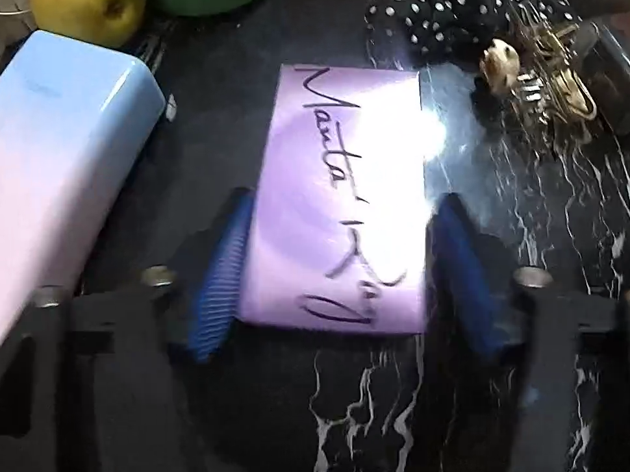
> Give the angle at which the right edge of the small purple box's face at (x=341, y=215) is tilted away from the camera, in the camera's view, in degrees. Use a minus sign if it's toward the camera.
0
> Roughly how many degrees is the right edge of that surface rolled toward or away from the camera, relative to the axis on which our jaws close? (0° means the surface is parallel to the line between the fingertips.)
1 degree toward
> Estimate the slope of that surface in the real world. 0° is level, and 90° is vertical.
1 degree
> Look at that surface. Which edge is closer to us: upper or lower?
Lower
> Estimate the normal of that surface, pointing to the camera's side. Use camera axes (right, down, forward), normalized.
[-0.06, -0.26, -0.97]
